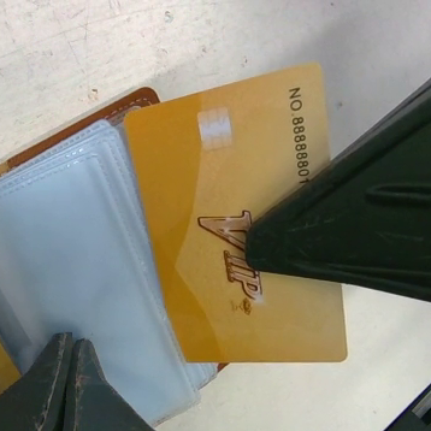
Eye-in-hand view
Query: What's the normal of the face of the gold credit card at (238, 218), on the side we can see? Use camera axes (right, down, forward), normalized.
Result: [-0.15, 0.25, -0.96]
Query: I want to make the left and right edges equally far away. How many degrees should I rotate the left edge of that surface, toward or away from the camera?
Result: turn it 7° toward the camera
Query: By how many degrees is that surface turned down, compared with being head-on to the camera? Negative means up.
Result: 15
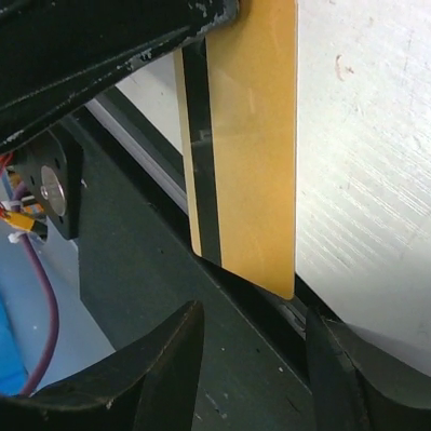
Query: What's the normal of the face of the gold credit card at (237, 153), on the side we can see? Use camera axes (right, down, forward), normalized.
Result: [-0.78, 0.27, -0.57]
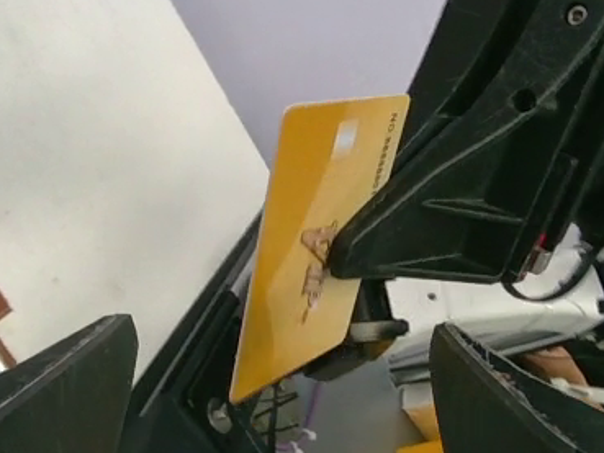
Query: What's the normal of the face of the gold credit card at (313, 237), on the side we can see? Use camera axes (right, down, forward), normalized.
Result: [0.74, 0.38, -0.56]
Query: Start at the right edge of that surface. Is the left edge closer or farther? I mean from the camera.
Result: closer
